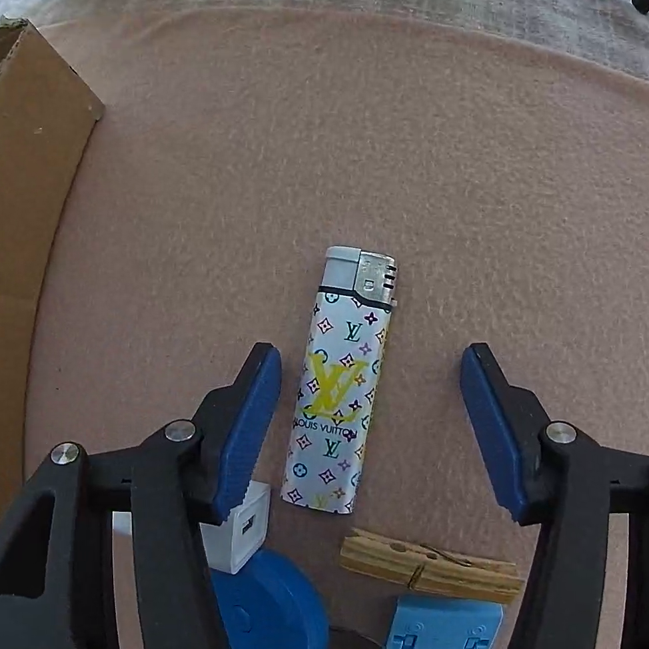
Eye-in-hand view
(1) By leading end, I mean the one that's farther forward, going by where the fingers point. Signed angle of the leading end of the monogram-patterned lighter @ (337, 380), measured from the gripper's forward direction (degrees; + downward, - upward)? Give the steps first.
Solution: Ends: upper (358, 248); lower (318, 510)
Axis, lower to upper (right, down, forward): [0.16, -0.98, 0.07]
Fingers: [0.10, -0.43, 0.90]
Result: -59
